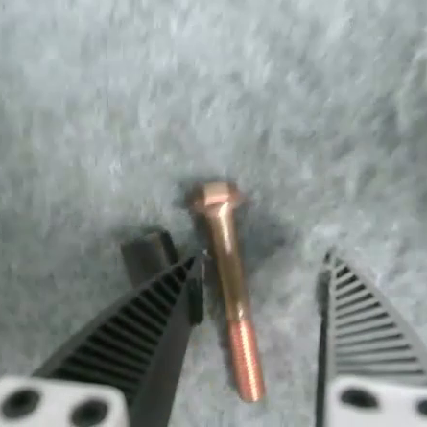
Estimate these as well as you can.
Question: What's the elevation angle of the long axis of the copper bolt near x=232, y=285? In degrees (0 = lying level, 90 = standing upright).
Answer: 7°

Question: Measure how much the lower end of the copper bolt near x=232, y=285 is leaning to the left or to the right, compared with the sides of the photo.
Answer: 11° right

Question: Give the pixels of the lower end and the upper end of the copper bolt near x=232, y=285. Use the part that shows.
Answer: x=254, y=401 and x=212, y=182

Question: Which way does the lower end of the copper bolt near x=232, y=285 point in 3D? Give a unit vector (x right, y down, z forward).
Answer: [0.19, 0.98, 0.06]

